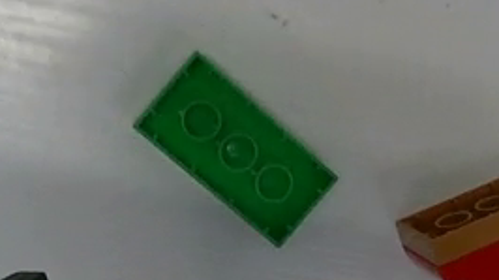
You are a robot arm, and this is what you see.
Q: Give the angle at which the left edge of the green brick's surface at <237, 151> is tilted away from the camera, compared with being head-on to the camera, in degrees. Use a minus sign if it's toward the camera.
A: -12
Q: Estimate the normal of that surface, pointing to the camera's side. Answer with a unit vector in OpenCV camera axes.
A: (0.22, 0.09, -0.97)
